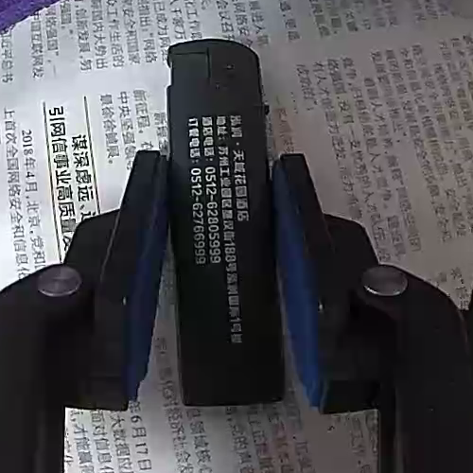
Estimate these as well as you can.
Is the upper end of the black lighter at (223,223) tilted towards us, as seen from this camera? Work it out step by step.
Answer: Ends: upper (209,39); lower (238,404)
Axis, lower to upper (right, down, forward): (-0.08, -0.99, 0.13)
Result: no
